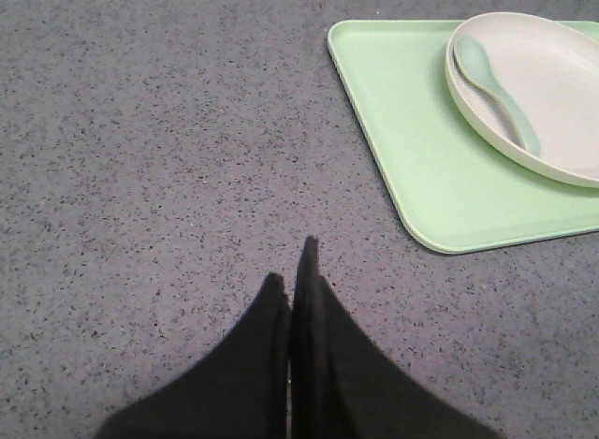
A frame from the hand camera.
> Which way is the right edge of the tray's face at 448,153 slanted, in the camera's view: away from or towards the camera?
Away.
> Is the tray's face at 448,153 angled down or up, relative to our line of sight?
Up.
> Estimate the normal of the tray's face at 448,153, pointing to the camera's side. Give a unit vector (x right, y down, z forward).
x=0.17, y=-0.53, z=-0.83
